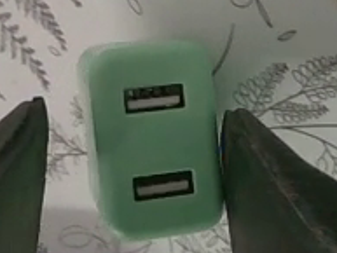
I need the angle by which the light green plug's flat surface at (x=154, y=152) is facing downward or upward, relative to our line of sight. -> 8 deg downward
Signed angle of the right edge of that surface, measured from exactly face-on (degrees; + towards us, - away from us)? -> -6
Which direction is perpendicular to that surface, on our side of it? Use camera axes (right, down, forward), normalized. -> (0.12, 0.11, -0.99)
